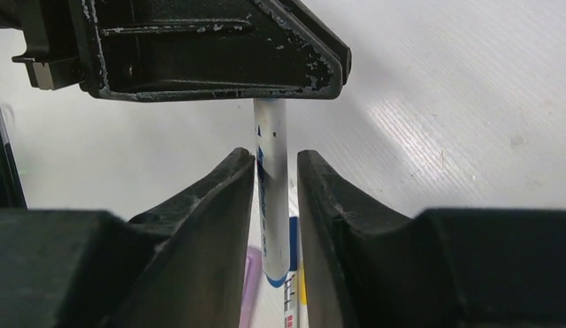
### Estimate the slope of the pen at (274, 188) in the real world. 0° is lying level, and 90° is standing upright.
25 degrees.

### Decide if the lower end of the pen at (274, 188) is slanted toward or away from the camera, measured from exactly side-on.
Away.

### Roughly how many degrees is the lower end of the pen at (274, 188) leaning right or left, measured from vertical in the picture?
Right by 2 degrees.

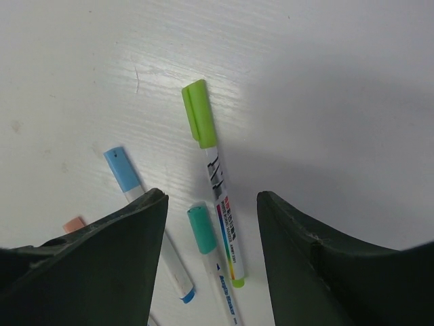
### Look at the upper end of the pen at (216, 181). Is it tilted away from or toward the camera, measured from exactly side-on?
Toward.

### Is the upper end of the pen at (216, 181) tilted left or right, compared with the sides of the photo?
Left.

